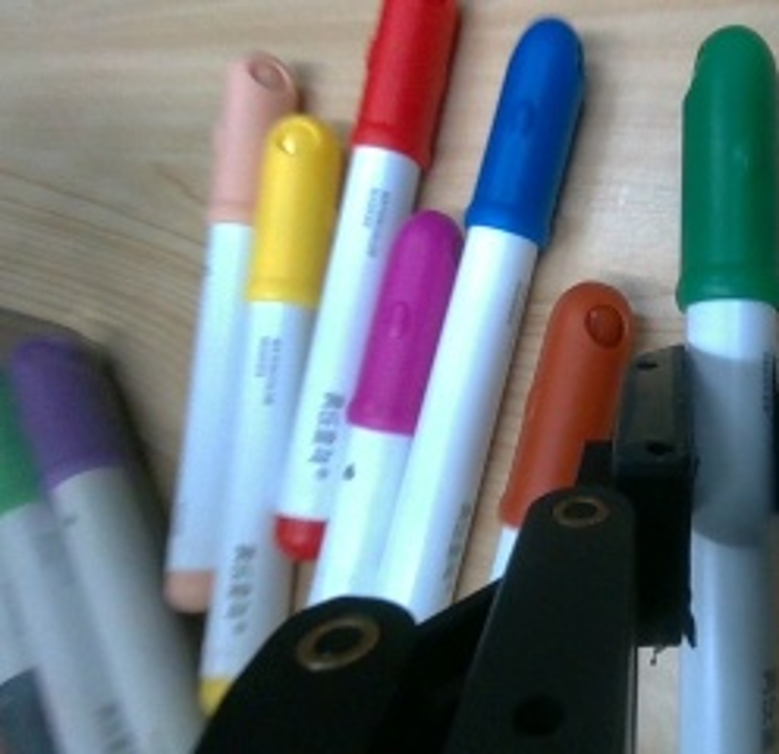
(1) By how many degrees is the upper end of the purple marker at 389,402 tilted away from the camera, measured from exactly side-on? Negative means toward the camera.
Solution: -3
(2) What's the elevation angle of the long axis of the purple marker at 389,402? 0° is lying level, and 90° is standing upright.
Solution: 0°
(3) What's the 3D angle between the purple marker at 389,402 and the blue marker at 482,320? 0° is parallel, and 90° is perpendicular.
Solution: 1°
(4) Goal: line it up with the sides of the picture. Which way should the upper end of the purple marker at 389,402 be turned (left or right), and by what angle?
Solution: turn it left by 14°
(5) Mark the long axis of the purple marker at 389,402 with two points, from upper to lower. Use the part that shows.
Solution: 435,213 and 340,605
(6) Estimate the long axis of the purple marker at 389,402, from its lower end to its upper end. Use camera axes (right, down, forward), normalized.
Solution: [0.22, -0.98, -0.02]
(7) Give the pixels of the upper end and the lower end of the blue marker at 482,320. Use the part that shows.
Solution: 561,21 and 406,615
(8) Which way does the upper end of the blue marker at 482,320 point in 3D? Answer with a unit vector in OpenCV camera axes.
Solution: [0.24, -0.97, -0.03]
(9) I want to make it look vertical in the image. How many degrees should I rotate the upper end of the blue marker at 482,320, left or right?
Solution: turn it left by 15°
